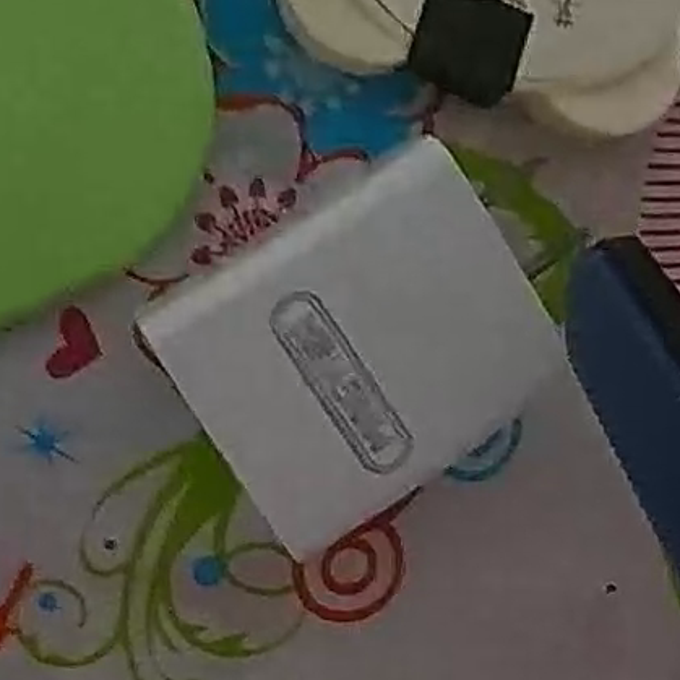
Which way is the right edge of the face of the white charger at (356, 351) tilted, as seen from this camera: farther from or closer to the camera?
farther
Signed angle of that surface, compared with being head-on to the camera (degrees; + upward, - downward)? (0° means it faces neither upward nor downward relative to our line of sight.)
-6
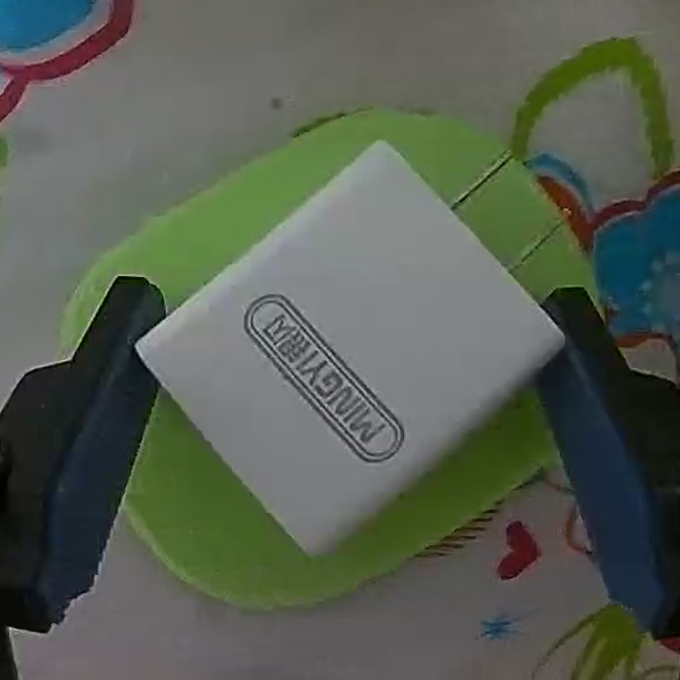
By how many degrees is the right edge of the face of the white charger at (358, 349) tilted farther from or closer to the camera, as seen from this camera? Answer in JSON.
{"direction": "farther", "degrees": 1}
